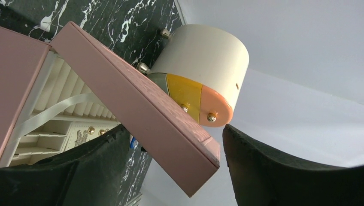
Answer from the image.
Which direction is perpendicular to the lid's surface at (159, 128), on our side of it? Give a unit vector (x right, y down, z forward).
x=-0.20, y=-0.10, z=-0.97

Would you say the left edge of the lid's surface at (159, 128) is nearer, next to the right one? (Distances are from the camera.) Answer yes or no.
No.

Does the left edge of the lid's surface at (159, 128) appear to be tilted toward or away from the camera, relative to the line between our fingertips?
Away from the camera.

